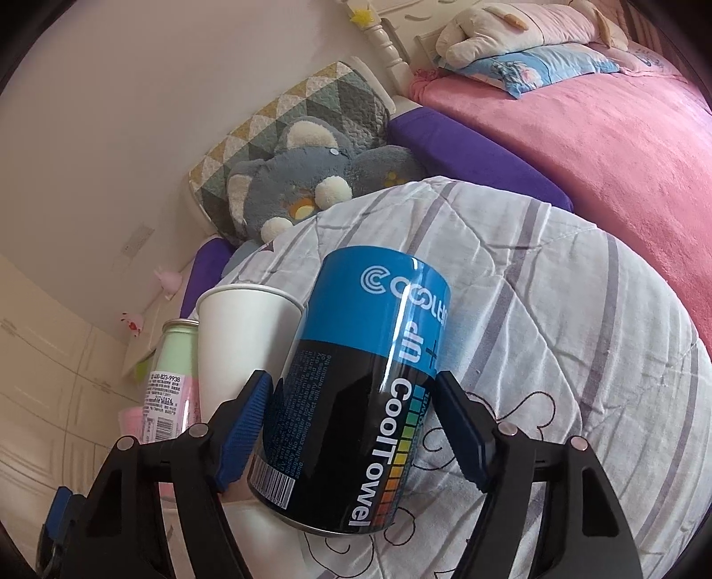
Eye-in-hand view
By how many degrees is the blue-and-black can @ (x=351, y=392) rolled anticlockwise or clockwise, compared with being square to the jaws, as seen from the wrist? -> Clockwise by 17 deg.
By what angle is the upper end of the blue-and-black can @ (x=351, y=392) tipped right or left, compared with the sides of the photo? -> Right by 14 deg.
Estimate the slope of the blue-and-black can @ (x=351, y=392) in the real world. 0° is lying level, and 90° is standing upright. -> 4 deg.
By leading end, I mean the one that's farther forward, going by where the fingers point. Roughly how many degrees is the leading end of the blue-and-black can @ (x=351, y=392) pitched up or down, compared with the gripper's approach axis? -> Up by 55 deg.
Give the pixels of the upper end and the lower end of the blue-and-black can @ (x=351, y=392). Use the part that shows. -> (x=385, y=248) and (x=313, y=532)
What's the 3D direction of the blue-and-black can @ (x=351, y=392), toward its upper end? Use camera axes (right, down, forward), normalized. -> x=0.23, y=-0.89, z=0.39
